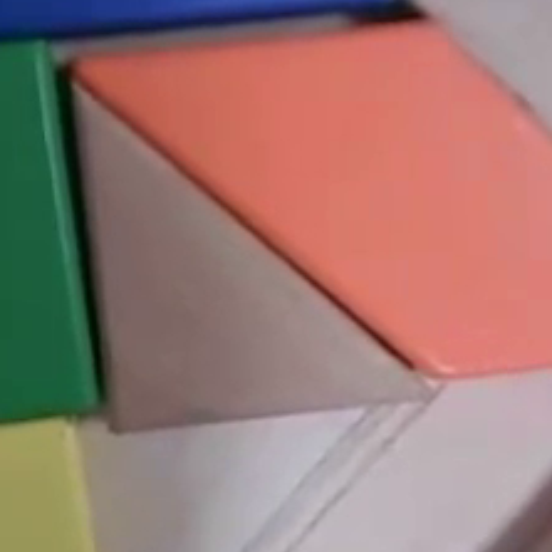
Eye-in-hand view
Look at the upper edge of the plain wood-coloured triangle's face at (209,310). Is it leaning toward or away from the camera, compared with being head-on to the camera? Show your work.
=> Normal (right, down, forward): (0.15, 0.13, -0.98)
Result: toward the camera
